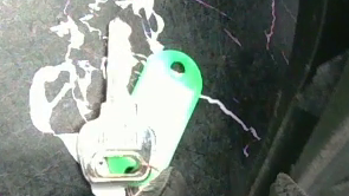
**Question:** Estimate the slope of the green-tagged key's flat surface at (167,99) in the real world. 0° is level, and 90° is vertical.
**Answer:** 9°.

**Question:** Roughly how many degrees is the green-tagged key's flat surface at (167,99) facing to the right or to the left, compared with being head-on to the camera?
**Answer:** 22° right.

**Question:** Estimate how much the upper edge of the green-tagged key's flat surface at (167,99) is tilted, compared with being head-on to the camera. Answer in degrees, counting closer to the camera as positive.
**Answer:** -4

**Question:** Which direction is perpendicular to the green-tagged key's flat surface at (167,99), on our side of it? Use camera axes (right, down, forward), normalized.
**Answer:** x=0.39, y=-0.07, z=-0.92

